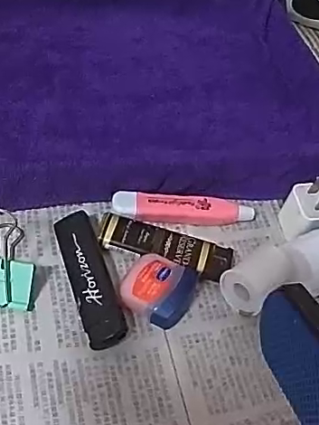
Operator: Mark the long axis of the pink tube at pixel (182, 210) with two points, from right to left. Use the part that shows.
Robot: (254, 214) and (110, 204)
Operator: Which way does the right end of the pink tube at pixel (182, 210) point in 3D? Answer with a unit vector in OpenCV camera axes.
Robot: x=0.97, y=0.08, z=0.21
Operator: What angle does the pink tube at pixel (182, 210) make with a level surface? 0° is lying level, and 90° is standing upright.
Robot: 2 deg
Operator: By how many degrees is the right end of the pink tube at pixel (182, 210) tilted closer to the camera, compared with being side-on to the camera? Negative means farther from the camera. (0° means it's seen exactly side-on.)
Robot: -15
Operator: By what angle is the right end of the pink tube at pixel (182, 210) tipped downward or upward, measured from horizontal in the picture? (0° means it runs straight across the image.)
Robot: 4 deg downward
